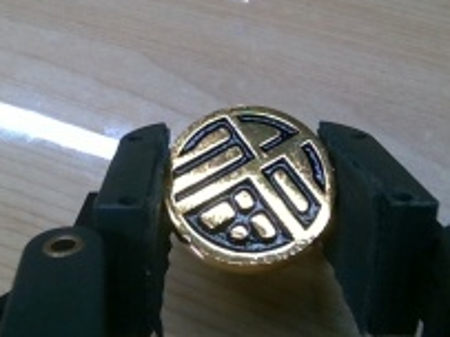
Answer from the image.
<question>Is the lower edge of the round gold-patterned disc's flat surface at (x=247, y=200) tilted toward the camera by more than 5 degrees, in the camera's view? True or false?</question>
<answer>true</answer>
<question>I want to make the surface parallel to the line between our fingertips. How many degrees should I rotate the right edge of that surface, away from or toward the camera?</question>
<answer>turn it away from the camera by 5 degrees</answer>
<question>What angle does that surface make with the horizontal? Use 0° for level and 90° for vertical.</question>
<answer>2 degrees</answer>
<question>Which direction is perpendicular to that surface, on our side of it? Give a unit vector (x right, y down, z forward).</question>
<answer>x=-0.03, y=-0.42, z=-0.91</answer>
